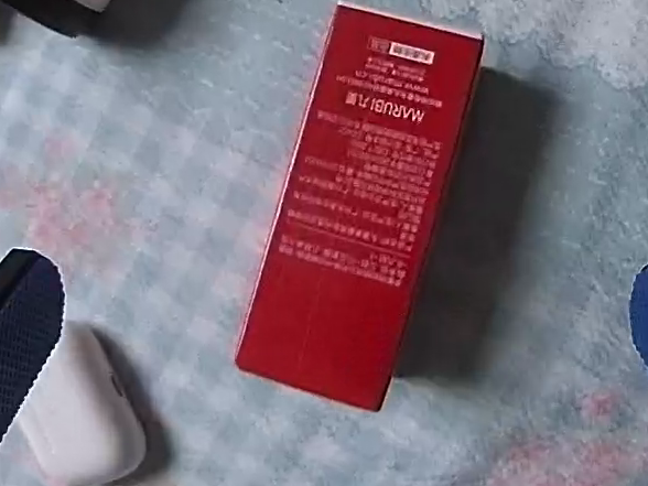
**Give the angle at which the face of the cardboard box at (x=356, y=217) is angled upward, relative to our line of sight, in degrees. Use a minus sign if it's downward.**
-2

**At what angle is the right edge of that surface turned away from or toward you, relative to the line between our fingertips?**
toward by 8°

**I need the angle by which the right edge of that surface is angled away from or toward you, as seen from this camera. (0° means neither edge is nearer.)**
toward by 7°

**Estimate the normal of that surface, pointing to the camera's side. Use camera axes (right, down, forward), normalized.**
[-0.17, 0.07, -0.98]

